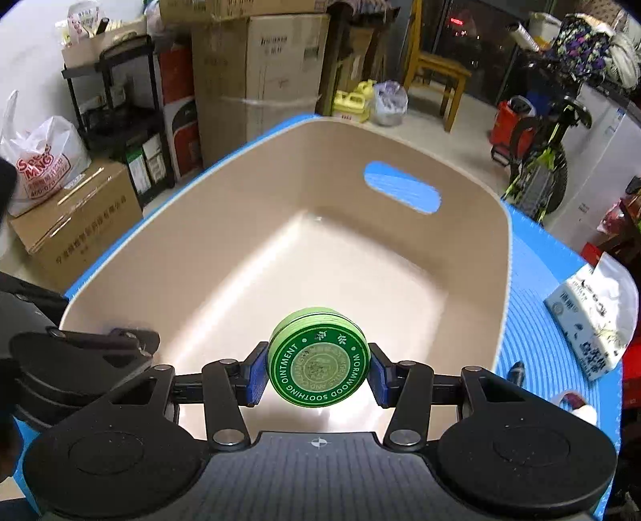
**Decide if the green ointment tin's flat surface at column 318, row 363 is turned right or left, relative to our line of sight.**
Right.

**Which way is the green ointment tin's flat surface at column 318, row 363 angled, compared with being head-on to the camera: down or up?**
Down.

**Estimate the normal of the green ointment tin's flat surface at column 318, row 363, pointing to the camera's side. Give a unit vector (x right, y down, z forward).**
x=0.14, y=0.27, z=-0.95

